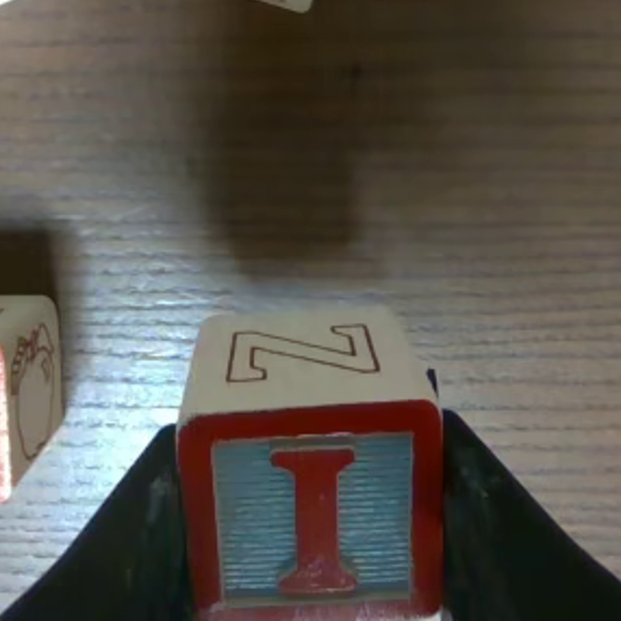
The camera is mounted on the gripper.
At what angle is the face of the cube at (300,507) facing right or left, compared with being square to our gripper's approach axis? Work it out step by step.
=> Normal (right, down, forward): x=0.08, y=0.24, z=-0.97
Fingers: x=-0.01, y=-0.52, z=0.86
Result: right by 4 degrees
